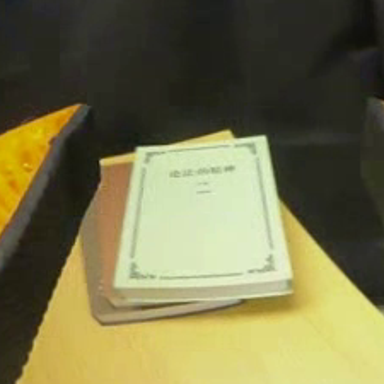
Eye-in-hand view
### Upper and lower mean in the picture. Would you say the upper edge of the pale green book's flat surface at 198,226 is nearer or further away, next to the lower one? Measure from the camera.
Further away.

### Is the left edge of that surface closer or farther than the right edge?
Farther.

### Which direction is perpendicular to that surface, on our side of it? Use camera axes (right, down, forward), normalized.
(-0.21, -0.56, -0.80)

